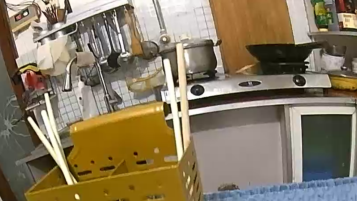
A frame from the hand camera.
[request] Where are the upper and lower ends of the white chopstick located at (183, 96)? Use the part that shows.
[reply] (179, 42) and (187, 150)
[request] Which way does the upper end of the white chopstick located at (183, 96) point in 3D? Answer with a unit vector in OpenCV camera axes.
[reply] x=-0.07, y=-1.00, z=0.07
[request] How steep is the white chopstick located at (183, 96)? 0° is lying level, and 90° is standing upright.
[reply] 75 deg
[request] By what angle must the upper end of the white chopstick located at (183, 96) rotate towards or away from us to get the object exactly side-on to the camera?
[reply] turn it 5 deg towards us
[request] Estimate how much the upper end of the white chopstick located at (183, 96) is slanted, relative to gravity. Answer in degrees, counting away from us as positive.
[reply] 13
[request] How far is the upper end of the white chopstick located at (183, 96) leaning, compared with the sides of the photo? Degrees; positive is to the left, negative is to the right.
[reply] 4
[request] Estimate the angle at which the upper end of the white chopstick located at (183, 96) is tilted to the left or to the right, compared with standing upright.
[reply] 8 deg to the right
